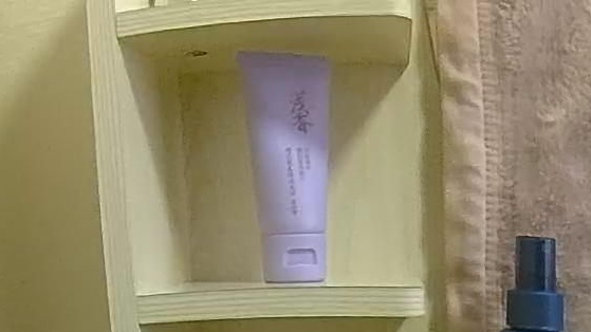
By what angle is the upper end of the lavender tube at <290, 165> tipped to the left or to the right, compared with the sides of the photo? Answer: to the left by 2°
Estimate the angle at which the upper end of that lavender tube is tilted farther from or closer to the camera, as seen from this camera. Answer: farther from the camera by 11°
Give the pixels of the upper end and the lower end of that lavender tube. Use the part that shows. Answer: <285, 50> and <294, 282>
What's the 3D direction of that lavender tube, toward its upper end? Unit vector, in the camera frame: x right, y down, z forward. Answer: (-0.03, -0.98, 0.18)
